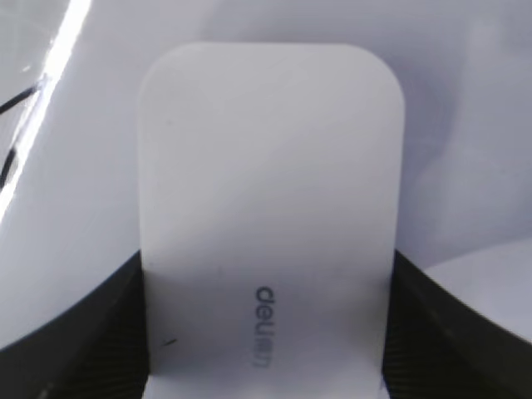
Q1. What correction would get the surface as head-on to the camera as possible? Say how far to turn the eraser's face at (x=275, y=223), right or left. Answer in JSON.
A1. {"turn": "left", "degrees": 1}

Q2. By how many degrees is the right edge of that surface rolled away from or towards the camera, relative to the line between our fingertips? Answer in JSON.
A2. {"direction": "towards", "degrees": 2}

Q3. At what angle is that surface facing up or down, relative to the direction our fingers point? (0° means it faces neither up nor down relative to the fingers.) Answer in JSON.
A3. {"direction": "up", "degrees": 13}

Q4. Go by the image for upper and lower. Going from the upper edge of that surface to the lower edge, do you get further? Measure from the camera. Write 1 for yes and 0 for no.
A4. 1

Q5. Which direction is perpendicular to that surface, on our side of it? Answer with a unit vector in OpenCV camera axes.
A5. [-0.01, 0.24, -0.97]

